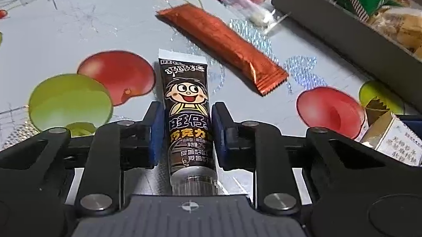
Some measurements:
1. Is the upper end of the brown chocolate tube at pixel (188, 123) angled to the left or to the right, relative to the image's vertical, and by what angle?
7° left
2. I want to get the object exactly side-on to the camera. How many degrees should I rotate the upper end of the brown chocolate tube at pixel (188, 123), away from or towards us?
turn it 43° towards us
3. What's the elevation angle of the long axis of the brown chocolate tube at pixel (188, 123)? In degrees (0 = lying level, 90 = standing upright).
2°
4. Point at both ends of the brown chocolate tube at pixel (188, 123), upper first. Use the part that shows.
(179, 47) and (198, 197)
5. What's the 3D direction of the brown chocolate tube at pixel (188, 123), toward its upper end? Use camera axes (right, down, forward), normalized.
x=-0.15, y=-0.75, z=0.64
